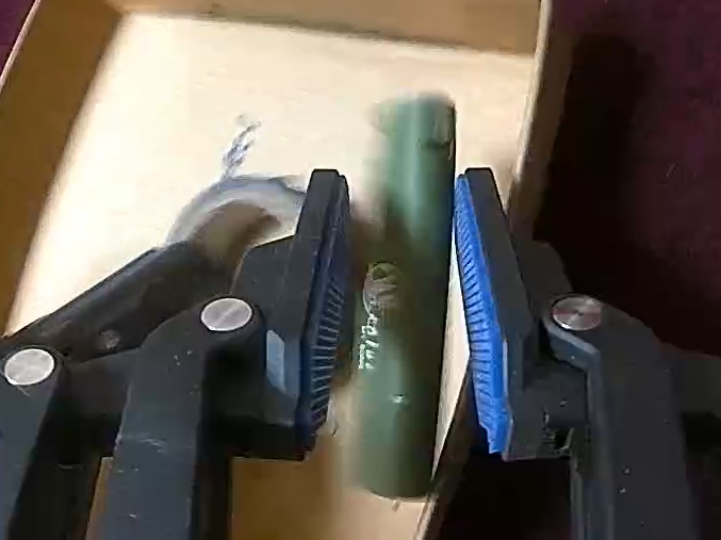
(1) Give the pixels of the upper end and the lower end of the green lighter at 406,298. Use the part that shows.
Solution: 423,95 and 388,498
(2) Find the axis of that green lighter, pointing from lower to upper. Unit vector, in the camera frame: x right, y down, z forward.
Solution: (0.10, -0.99, 0.07)
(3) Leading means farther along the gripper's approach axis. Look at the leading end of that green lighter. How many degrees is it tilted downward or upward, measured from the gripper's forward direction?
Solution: Up by 49 deg.
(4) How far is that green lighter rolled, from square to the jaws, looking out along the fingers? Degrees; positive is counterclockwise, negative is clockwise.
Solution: -6
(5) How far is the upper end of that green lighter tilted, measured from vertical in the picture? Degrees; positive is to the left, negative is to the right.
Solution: -5
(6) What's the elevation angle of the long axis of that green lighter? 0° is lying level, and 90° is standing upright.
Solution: 1 deg.
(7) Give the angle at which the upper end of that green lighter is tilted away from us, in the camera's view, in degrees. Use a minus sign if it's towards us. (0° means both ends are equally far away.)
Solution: 2
